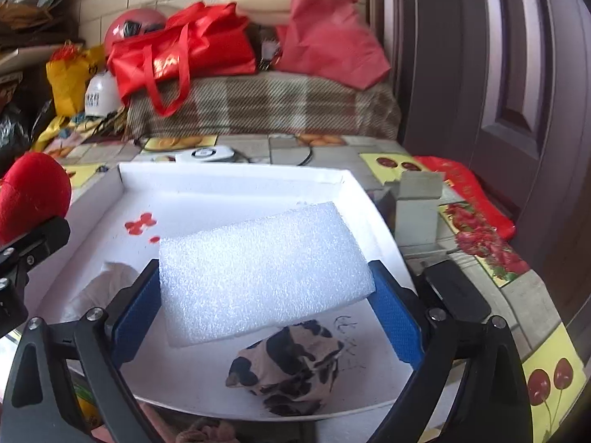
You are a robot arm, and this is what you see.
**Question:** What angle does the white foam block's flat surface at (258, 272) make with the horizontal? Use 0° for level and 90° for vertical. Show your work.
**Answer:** Normal (right, down, forward): x=0.10, y=-0.50, z=-0.86
Up: x=0.08, y=-0.78, z=-0.62
Result: 21 deg

